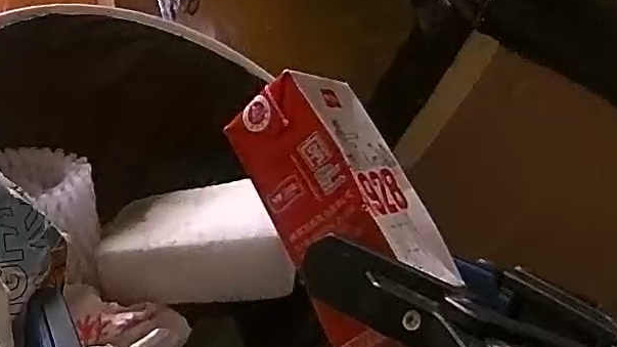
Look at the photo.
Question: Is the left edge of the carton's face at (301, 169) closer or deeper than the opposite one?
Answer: deeper

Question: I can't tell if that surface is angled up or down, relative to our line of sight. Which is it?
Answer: down

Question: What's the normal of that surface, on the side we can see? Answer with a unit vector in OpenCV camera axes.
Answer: [-0.37, 0.14, -0.92]

